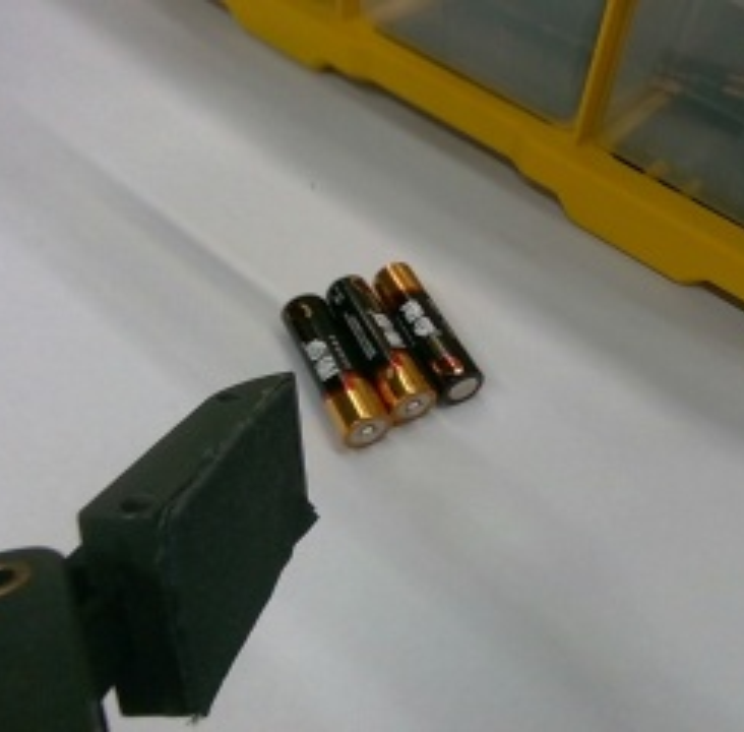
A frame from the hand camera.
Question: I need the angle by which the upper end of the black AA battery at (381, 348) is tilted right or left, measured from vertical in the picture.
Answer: 30 degrees left

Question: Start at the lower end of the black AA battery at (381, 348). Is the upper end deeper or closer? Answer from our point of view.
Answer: deeper

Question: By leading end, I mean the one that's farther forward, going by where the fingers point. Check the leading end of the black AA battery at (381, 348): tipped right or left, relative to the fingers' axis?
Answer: left

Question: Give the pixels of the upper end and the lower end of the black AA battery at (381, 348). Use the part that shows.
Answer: (341, 279) and (419, 416)

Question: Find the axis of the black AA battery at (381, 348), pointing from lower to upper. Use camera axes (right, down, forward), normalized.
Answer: (-0.41, -0.75, 0.52)

